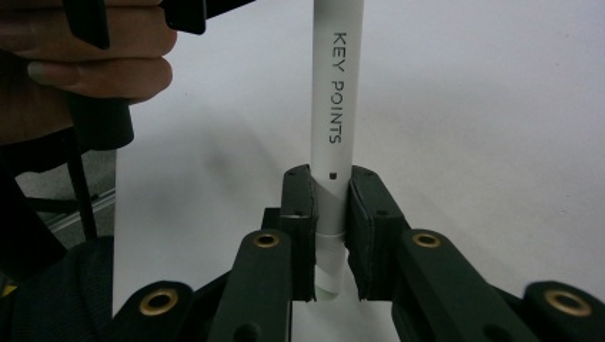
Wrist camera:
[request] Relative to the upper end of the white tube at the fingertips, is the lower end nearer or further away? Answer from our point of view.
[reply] further away
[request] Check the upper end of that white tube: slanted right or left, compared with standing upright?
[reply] right
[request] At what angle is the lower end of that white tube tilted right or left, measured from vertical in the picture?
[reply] 3° left
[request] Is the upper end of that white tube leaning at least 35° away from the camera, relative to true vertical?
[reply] no
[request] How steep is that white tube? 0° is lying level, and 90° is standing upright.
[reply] 67°
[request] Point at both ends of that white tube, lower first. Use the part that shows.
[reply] (327, 293) and (340, 0)
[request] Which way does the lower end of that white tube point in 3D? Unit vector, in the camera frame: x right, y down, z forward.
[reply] x=0.00, y=0.90, z=0.44
